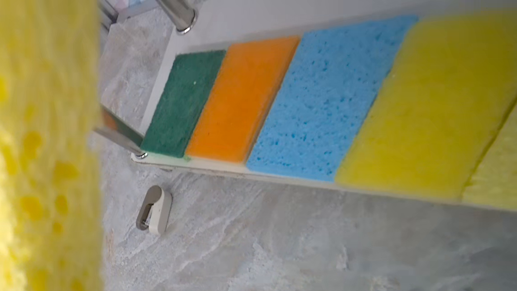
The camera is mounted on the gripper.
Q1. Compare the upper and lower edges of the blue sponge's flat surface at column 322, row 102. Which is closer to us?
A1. Lower.

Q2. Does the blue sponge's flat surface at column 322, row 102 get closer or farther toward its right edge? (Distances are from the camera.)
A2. Closer.

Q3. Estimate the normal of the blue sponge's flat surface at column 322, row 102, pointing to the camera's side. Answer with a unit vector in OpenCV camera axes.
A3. [-0.35, -0.39, -0.85]

